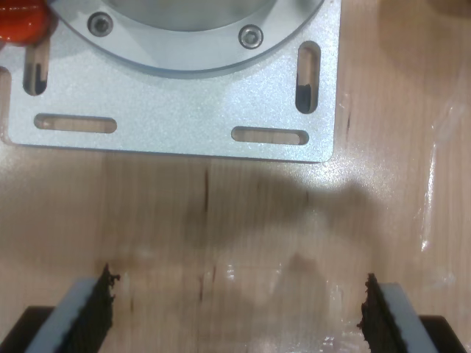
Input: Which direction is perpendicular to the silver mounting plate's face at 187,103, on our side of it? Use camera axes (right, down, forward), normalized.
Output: x=0.07, y=0.02, z=-1.00
